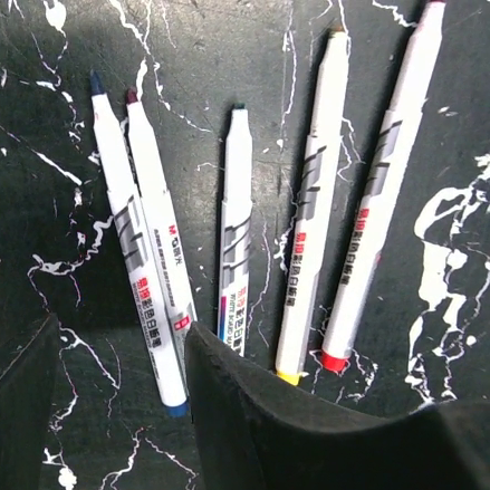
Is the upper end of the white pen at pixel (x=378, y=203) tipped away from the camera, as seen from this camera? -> No
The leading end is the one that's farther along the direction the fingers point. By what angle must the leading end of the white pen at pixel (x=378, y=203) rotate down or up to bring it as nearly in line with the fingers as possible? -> Turn it 65 deg down
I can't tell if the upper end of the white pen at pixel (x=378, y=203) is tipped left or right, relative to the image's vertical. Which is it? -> Right
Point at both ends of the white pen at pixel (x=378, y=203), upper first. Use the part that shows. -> (x=438, y=0) and (x=330, y=370)
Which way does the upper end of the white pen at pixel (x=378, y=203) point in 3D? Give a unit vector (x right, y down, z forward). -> x=0.14, y=-0.93, z=-0.34
